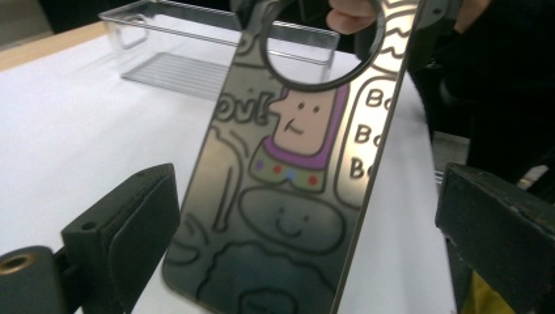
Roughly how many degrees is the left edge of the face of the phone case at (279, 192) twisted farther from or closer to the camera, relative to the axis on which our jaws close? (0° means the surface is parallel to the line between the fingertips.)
farther by 18 degrees
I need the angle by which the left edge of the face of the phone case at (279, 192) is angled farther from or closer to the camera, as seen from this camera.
farther by 18 degrees
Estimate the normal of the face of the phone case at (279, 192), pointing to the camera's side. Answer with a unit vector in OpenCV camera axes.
(-0.31, -0.19, -0.93)
